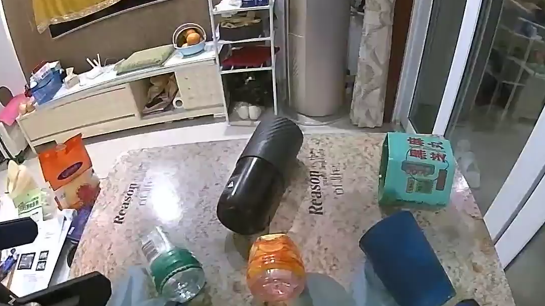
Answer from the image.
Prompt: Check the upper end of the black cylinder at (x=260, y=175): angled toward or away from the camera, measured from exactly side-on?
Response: away from the camera

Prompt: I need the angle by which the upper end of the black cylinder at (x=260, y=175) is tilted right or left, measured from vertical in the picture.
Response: right by 23 degrees

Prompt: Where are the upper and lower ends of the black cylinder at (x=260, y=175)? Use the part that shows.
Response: (x=285, y=117) and (x=237, y=233)

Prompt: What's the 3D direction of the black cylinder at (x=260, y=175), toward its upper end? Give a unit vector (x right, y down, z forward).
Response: (0.32, -0.75, 0.57)

